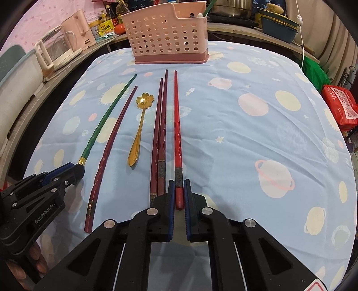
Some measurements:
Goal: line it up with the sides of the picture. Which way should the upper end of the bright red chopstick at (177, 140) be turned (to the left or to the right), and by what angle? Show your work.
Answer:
Ends: upper (175, 70); lower (180, 209)
Result: turn it 2° right
